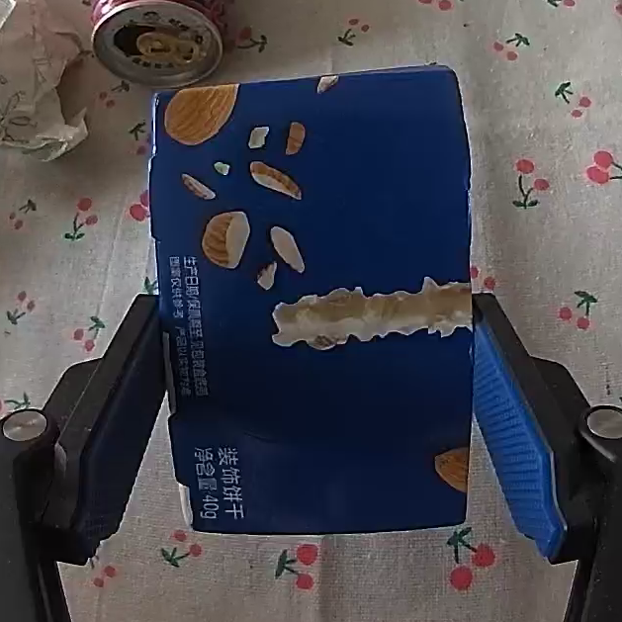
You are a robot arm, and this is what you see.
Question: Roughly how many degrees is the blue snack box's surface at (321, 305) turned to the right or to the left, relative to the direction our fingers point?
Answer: 4° left.

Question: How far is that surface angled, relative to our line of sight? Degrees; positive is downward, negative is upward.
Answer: 8

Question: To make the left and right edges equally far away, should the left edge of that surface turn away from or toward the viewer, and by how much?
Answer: Turn it 3° toward the viewer.

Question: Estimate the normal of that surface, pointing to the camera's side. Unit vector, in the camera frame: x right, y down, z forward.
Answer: (-0.08, 0.15, -0.99)

